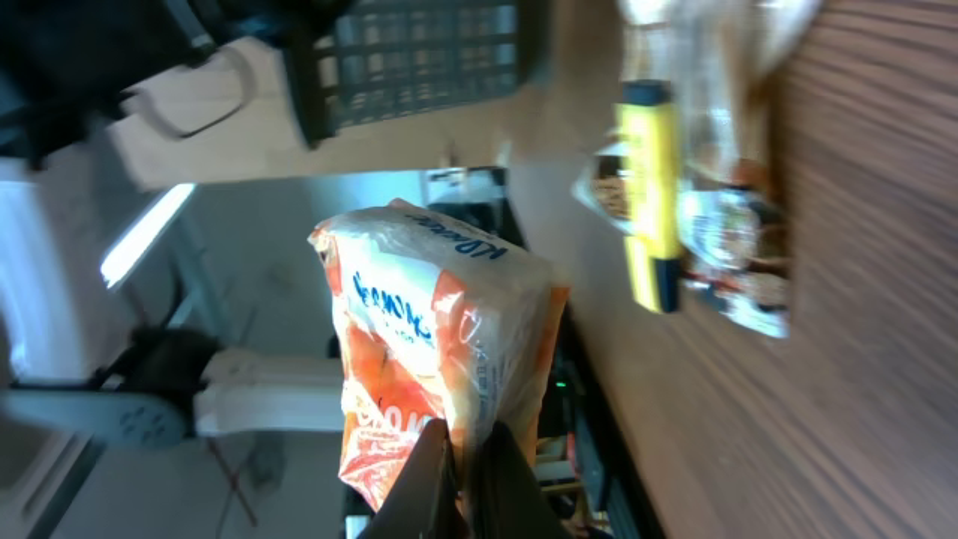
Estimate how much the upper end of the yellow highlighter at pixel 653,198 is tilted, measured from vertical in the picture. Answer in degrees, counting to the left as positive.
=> 2
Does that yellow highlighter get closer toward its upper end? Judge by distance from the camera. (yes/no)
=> yes
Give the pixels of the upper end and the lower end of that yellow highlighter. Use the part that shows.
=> 647,78 and 657,312
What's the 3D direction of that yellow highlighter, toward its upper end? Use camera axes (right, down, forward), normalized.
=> (-0.19, -0.89, -0.42)
